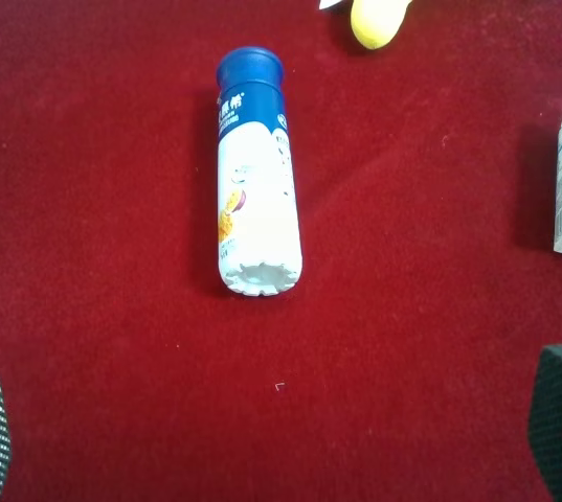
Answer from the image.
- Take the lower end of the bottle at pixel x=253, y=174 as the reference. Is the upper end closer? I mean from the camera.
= No.
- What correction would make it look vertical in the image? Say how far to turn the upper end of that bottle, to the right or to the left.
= Turn it right by 4°.
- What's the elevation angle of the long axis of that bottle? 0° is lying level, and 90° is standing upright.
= 1°.
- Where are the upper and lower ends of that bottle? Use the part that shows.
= x=244, y=47 and x=262, y=295
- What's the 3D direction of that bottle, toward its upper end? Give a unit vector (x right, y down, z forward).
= (-0.08, -0.84, 0.54)
